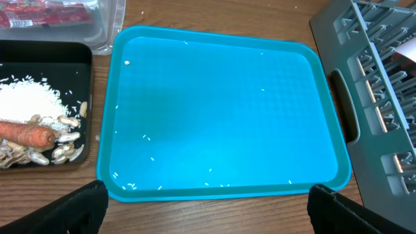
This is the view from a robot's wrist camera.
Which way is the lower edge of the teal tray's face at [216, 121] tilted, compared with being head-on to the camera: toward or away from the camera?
Toward.
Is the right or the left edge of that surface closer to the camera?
Left.
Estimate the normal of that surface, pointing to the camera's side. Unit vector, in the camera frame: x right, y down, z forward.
[0.20, -0.37, -0.91]
